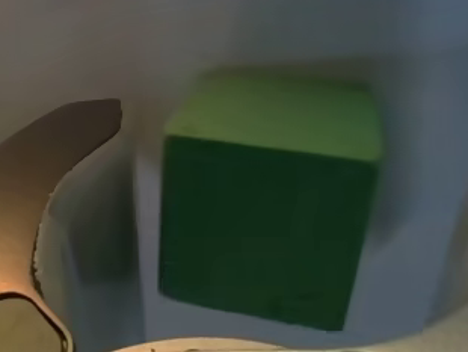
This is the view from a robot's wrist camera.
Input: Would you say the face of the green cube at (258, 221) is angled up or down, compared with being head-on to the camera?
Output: down
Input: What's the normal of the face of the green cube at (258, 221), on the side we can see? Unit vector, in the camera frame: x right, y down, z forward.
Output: x=-0.16, y=0.36, z=-0.92
